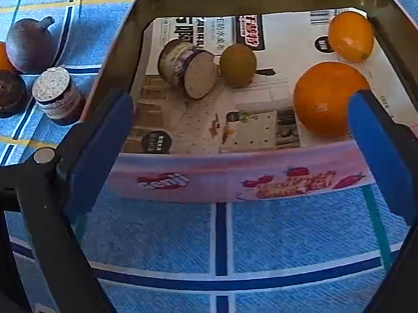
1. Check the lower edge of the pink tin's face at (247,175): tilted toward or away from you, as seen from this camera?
Away.
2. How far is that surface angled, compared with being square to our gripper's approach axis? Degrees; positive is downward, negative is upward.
15
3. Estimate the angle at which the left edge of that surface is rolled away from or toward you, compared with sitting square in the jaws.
Toward by 1°.
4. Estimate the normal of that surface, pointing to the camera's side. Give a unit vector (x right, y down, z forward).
(-0.05, 0.85, -0.53)
